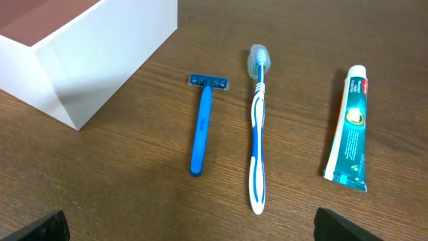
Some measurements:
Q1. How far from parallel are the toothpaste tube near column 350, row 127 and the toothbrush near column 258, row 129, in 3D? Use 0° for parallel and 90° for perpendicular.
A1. 14 degrees.

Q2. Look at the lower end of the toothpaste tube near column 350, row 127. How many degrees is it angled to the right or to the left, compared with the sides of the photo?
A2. 8 degrees to the left.

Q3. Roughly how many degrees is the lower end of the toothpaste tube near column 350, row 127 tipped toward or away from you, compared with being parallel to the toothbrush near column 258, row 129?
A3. 5 degrees toward me.

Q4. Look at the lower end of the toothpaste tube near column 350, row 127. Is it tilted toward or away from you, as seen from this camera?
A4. Toward me.

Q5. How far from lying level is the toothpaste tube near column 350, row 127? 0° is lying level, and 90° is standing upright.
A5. 6 degrees.

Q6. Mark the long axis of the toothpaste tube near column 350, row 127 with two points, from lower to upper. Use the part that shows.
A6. column 342, row 187 and column 359, row 65

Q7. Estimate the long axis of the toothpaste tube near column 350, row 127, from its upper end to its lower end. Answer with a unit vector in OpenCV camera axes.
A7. x=-0.35, y=0.79, z=-0.51

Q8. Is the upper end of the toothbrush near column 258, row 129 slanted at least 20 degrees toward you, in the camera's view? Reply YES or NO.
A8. NO

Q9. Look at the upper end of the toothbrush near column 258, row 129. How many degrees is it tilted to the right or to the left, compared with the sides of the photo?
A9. 1 degree to the right.

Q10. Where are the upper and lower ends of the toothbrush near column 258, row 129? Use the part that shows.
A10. column 259, row 44 and column 256, row 213

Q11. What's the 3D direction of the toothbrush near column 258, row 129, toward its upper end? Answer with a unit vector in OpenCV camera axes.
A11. x=0.10, y=-0.83, z=0.55

